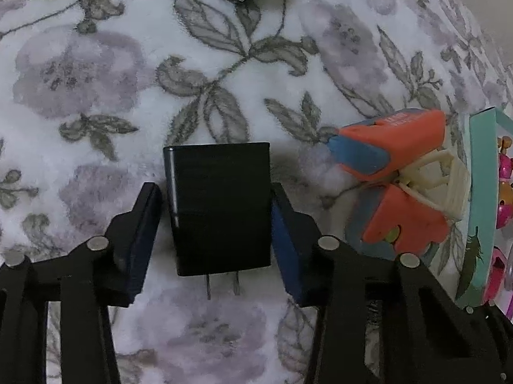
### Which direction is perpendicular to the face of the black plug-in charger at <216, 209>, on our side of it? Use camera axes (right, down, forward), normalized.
(0.27, 0.16, -0.95)

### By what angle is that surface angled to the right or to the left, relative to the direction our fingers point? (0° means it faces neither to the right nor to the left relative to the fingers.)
to the right by 6°

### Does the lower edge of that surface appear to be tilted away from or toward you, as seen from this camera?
away from me

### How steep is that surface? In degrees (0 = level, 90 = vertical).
11°

